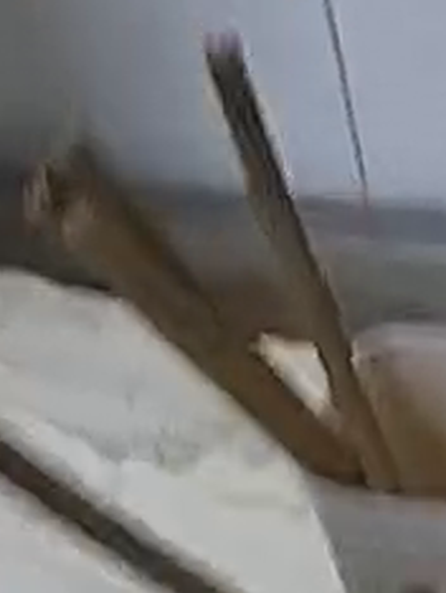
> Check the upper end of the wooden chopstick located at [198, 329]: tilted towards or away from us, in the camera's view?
Towards.
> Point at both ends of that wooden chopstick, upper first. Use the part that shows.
[47, 165] and [355, 488]
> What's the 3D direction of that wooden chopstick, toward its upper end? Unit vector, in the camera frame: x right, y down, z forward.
x=-0.61, y=-0.65, z=-0.46
